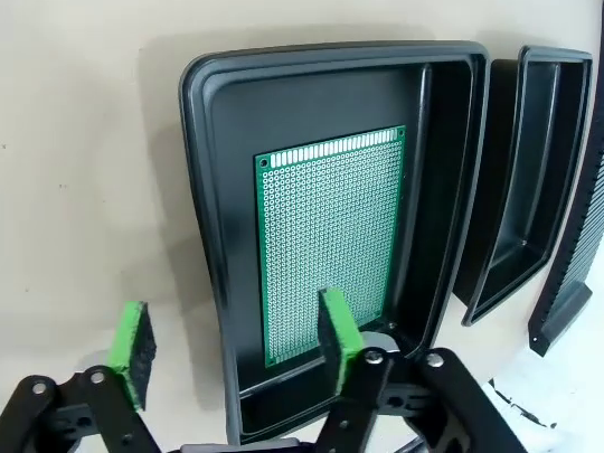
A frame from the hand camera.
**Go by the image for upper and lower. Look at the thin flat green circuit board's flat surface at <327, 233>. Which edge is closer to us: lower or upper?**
upper

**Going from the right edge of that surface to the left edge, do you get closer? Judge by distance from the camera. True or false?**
true

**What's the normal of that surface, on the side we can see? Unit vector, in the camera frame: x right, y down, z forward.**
x=0.54, y=0.43, z=-0.72

